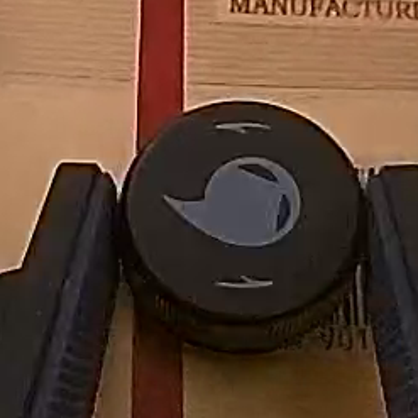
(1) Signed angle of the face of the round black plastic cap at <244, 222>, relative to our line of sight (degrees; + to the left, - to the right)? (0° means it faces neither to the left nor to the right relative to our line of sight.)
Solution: -1
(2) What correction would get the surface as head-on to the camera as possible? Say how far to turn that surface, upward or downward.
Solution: Turn it downward by 17°.
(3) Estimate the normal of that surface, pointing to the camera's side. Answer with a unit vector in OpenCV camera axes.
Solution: x=-0.01, y=-0.31, z=-0.95
